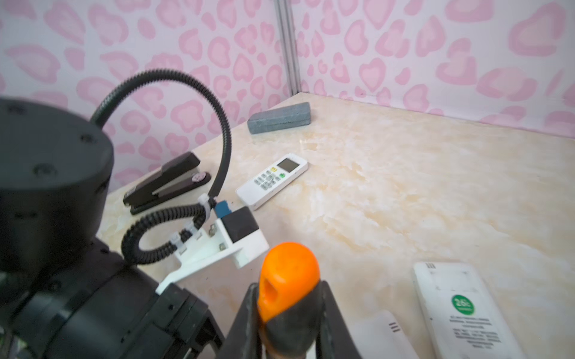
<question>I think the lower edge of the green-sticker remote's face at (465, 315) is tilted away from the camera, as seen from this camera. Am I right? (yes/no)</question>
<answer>no</answer>
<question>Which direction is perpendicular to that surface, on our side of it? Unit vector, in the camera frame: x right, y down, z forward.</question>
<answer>x=-0.20, y=-0.76, z=-0.62</answer>
